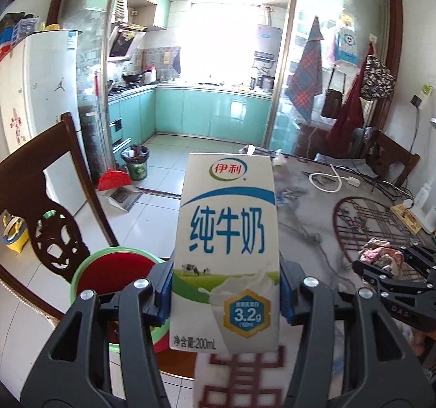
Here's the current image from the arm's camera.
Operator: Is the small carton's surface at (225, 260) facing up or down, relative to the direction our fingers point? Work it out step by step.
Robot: Normal (right, down, forward): x=-0.03, y=-0.38, z=-0.93
Fingers: x=0.04, y=-0.30, z=0.95
Result: Up.
